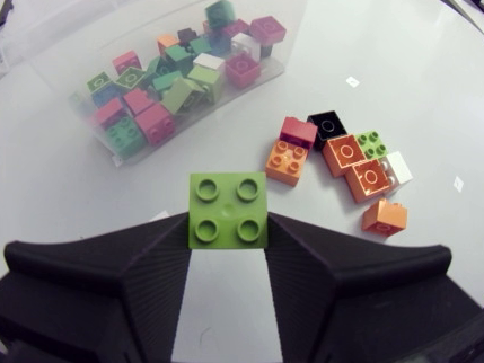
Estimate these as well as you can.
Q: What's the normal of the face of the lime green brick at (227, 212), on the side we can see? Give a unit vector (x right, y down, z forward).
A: x=0.06, y=-0.22, z=-0.97
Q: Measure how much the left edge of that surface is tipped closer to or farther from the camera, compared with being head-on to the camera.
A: 1 deg closer
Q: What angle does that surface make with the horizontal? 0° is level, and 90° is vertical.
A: 11 deg
